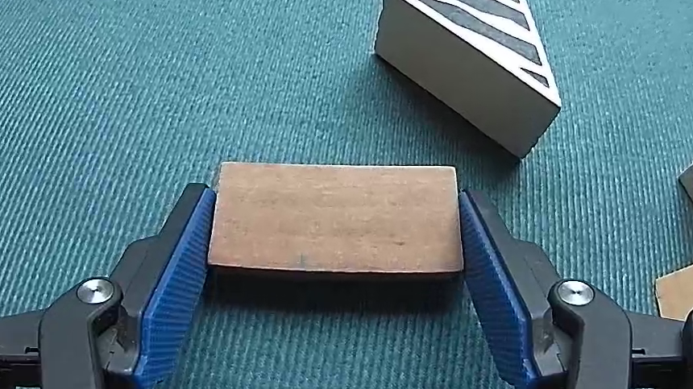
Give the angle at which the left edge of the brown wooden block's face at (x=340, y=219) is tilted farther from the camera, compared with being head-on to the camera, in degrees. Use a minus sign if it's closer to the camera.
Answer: -2
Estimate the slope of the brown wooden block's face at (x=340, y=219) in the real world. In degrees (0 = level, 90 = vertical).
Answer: 3 degrees
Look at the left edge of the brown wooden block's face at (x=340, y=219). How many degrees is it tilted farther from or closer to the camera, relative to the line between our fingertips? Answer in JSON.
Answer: {"direction": "none", "degrees": 0}
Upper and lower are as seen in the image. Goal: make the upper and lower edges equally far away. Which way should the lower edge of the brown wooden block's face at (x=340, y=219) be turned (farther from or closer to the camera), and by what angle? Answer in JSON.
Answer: {"turn": "farther", "degrees": 17}
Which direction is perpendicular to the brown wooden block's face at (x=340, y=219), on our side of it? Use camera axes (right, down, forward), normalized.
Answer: (0.05, -0.34, -0.94)
